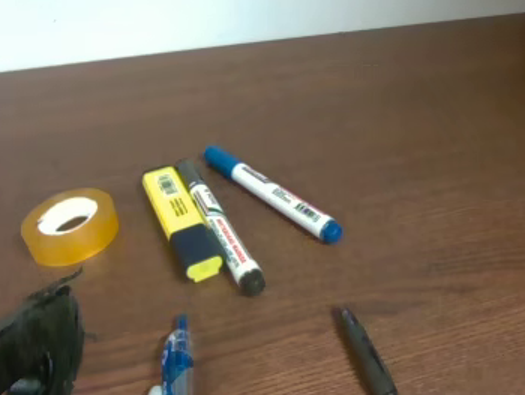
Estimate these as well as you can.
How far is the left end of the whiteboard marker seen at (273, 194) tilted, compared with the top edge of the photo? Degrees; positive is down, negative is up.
-33
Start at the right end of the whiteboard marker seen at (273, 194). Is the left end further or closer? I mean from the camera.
further
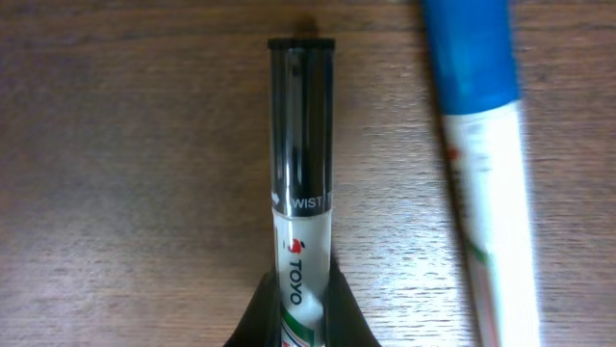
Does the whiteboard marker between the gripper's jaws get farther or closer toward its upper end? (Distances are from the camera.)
closer
